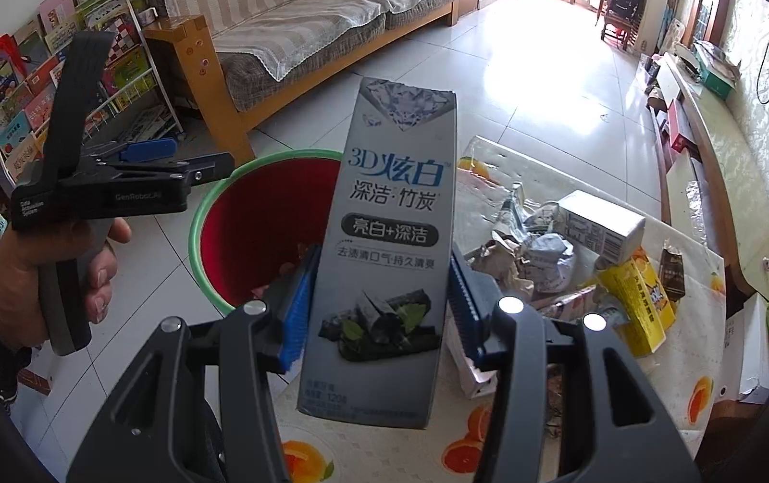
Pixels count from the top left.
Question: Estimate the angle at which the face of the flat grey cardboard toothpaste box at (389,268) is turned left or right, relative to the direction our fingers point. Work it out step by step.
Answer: Normal (right, down, forward): [0.04, -0.21, -0.98]
Fingers: [-0.01, -0.47, 0.88]
Result: 3 deg right.

